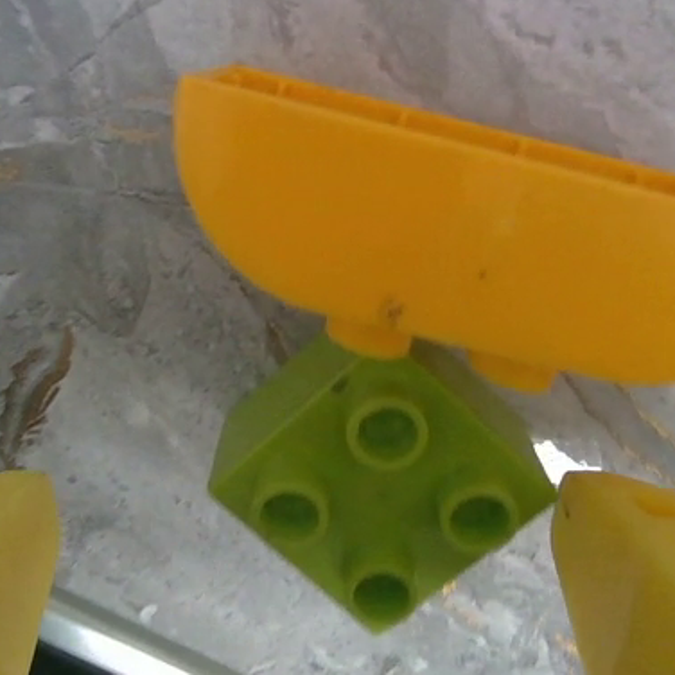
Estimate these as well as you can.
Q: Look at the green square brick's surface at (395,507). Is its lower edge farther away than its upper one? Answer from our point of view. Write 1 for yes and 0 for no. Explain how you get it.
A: Normal (right, down, forward): x=-0.01, y=0.37, z=-0.93
Result: 1
